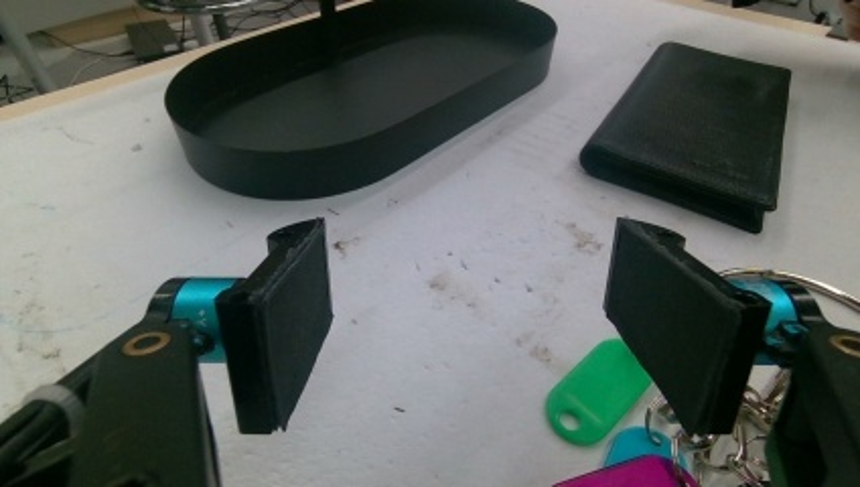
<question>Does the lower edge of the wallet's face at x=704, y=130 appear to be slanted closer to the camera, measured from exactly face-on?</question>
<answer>yes</answer>
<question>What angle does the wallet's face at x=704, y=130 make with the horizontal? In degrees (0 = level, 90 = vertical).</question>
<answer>1 degree</answer>
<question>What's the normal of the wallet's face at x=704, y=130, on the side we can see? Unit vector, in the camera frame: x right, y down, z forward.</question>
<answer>[0.02, -0.70, -0.71]</answer>
